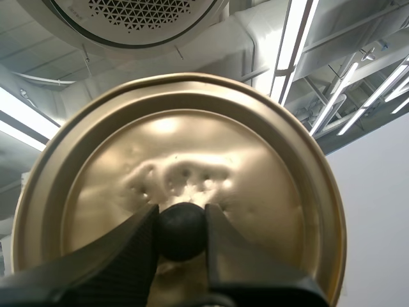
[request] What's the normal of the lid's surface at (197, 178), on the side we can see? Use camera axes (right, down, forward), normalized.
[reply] x=0.02, y=-0.19, z=-0.98
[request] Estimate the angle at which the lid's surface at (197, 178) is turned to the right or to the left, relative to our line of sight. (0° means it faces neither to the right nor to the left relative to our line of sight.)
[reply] 0 degrees
